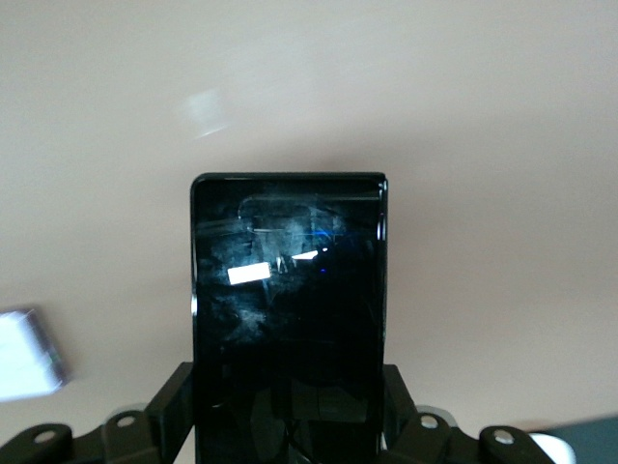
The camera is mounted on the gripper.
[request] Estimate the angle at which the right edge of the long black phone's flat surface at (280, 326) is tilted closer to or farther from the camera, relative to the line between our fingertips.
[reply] 4° closer to the camera
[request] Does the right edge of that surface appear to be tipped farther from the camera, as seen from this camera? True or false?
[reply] false
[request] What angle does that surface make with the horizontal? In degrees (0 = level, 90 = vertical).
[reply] 16°
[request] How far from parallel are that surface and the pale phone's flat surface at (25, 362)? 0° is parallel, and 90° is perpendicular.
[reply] 16°
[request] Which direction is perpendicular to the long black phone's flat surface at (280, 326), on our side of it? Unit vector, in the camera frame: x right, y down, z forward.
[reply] (-0.07, 0.05, -1.00)
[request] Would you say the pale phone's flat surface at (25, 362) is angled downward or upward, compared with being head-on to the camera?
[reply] downward
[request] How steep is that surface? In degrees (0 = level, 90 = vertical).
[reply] 0°
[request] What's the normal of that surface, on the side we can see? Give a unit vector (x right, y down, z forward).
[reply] (-0.01, 0.31, -0.95)
